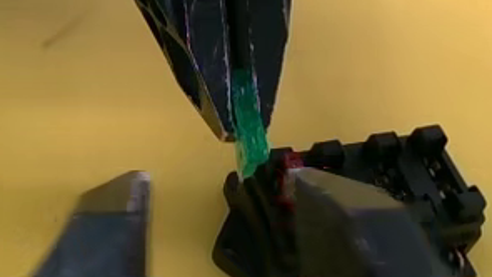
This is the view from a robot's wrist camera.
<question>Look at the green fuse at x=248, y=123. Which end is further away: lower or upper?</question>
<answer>Upper</answer>
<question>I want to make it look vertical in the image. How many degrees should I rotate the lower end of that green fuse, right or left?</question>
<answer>Turn it left by 9 deg</answer>
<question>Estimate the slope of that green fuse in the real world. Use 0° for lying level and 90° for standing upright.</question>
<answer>23 deg</answer>
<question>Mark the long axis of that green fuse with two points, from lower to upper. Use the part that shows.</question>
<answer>x=256, y=176 and x=240, y=70</answer>
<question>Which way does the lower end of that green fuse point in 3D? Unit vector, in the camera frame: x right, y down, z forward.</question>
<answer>(0.15, 0.96, -0.24)</answer>
